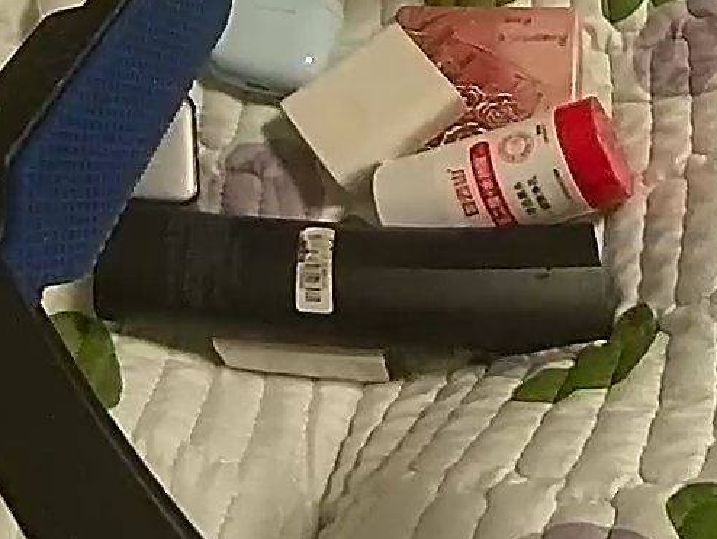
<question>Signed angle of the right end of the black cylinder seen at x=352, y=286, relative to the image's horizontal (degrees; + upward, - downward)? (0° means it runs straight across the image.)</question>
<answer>-4</answer>
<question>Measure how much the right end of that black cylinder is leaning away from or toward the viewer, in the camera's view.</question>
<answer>Toward by 6 degrees</answer>
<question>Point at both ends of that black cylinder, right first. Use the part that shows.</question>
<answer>x=612, y=289 and x=95, y=249</answer>
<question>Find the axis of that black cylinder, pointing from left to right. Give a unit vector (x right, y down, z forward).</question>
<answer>[1.00, 0.04, -0.09]</answer>
